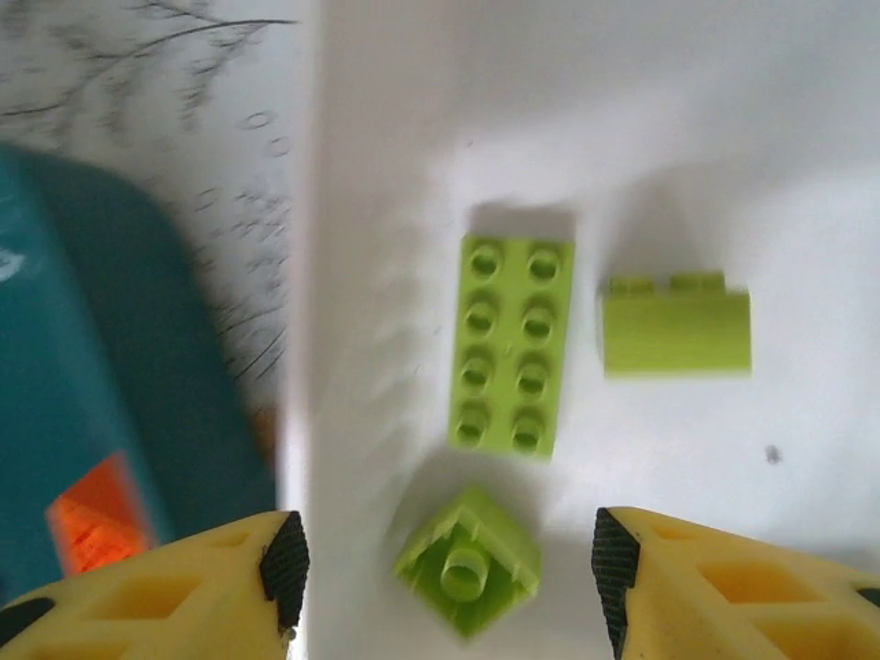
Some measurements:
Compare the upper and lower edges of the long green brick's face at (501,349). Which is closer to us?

the upper edge

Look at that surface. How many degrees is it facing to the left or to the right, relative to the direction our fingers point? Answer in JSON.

{"direction": "left", "degrees": 11}

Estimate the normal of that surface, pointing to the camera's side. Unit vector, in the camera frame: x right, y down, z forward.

[-0.18, 0.20, -0.96]

